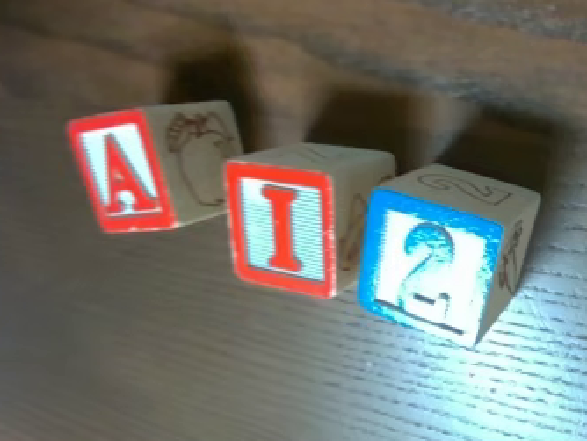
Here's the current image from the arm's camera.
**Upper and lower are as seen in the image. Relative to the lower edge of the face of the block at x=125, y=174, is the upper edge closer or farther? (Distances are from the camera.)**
Closer.

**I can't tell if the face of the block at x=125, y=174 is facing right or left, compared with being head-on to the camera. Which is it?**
Left.

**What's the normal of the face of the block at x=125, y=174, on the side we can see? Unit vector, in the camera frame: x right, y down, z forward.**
(-0.57, 0.27, -0.78)

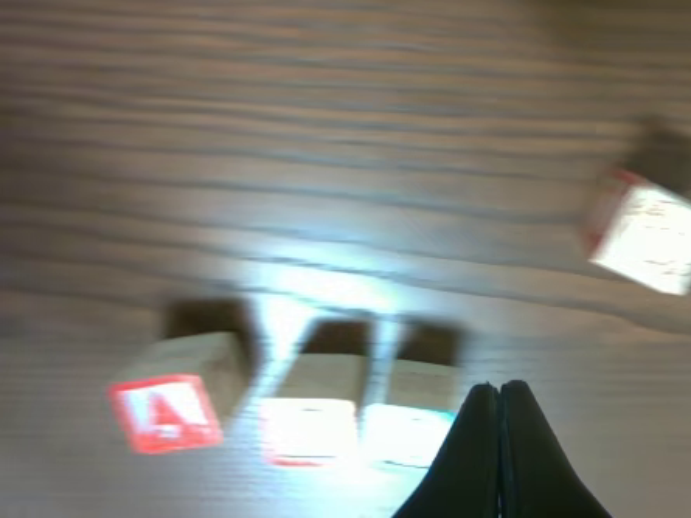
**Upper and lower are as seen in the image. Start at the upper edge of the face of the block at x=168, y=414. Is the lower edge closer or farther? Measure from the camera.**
Farther.

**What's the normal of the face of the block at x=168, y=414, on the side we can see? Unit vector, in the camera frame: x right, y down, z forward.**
(-0.16, 0.33, -0.93)

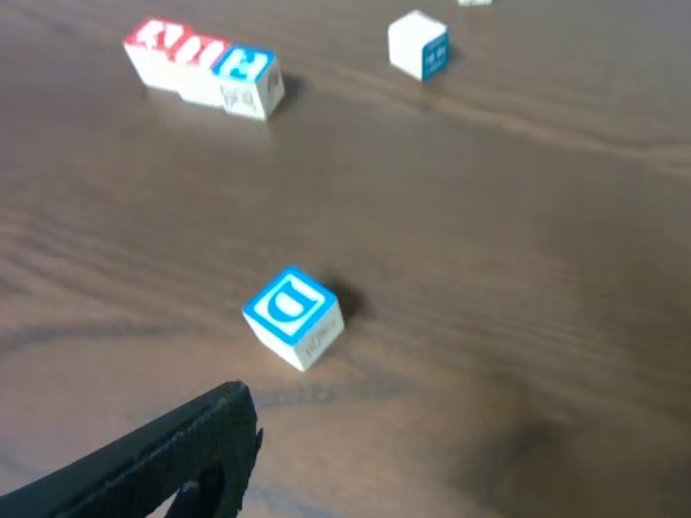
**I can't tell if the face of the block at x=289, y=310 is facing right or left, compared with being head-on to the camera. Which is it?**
Left.

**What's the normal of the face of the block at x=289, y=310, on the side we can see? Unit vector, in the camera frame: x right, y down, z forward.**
(-0.12, -0.55, -0.83)

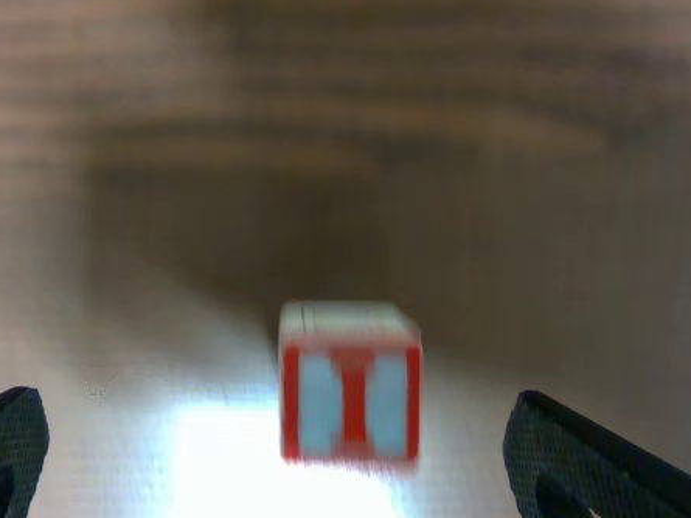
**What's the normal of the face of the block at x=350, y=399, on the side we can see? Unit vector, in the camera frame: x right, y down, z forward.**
(0.11, 0.08, -0.99)

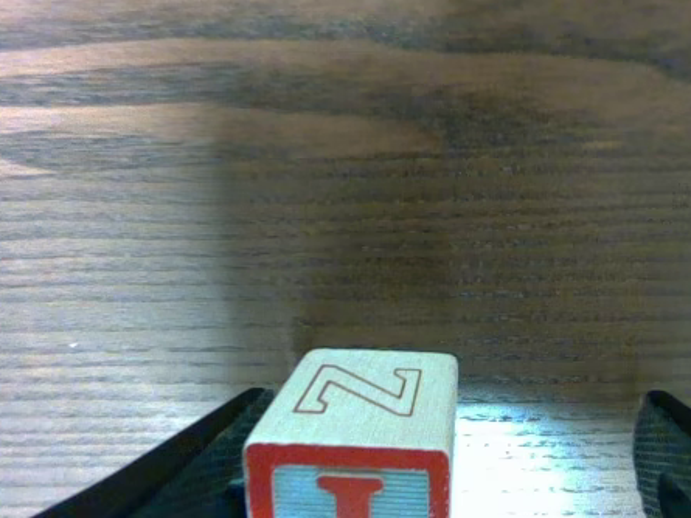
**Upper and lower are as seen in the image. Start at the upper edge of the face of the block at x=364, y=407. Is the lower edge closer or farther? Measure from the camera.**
Closer.

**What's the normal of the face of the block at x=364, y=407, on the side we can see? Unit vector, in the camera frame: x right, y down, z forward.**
(-0.02, -0.94, -0.33)

